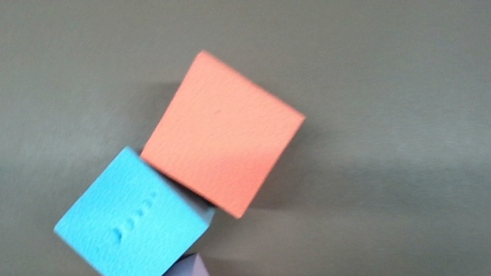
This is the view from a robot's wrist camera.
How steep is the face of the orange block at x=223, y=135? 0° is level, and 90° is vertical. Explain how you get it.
Normal (right, down, forward): x=0.05, y=-0.09, z=-0.99
Up: x=0.05, y=-0.08, z=-1.00
Result: 1°

